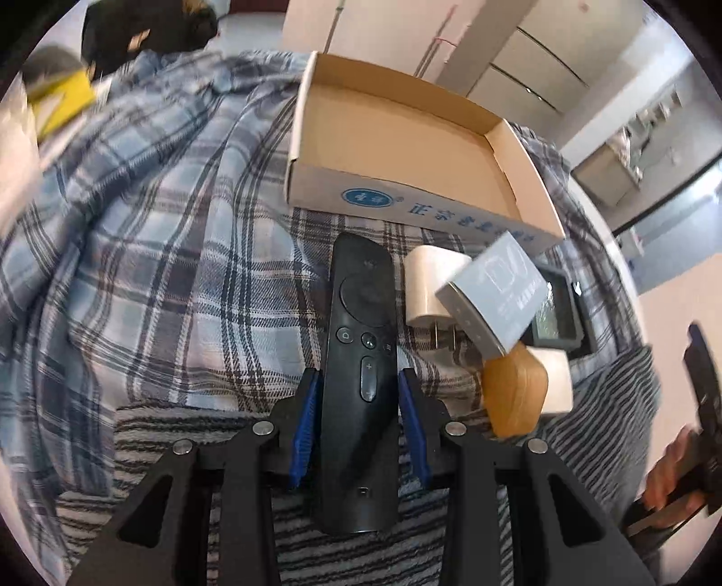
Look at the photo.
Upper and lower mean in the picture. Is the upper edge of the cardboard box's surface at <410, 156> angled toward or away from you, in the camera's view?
away

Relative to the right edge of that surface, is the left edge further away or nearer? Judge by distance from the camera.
nearer

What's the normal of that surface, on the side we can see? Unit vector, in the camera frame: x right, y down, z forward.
x=0.32, y=-0.33, z=-0.89

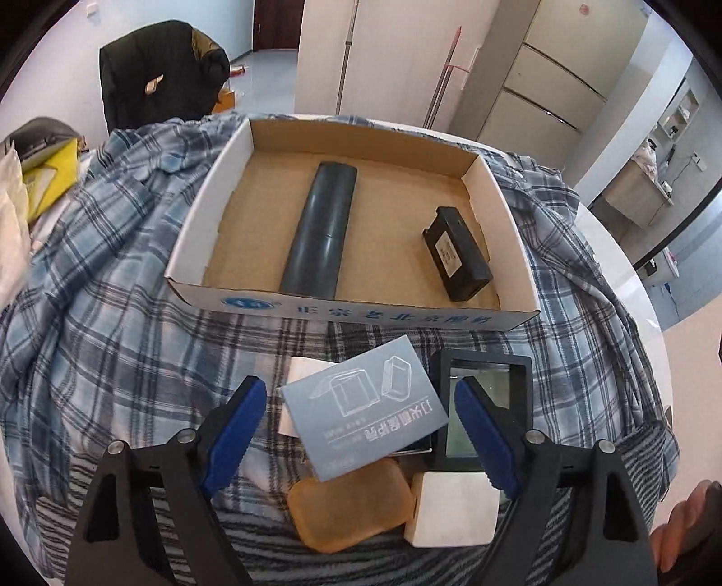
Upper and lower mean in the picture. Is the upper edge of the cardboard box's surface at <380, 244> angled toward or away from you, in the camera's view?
away

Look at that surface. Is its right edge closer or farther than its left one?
farther

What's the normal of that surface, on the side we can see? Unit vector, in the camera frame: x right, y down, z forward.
x=0.19, y=-0.44, z=-0.88

